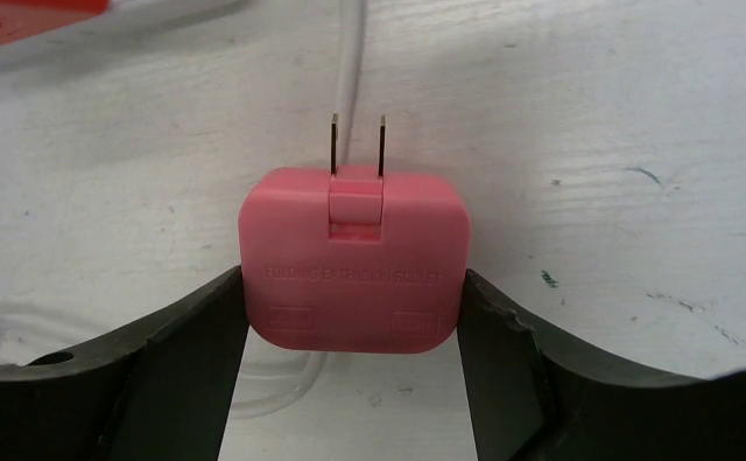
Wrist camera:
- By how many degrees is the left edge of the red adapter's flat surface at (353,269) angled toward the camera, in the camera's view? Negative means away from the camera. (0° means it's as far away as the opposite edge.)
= -2
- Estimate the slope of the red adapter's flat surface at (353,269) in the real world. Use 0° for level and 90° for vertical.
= 11 degrees.
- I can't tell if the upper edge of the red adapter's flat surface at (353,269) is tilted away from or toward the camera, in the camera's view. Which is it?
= Toward.
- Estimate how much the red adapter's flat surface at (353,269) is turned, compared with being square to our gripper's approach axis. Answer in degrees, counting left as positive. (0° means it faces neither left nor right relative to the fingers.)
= 0
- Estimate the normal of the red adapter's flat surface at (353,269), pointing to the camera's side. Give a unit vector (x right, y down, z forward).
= (0.00, 0.39, -0.92)
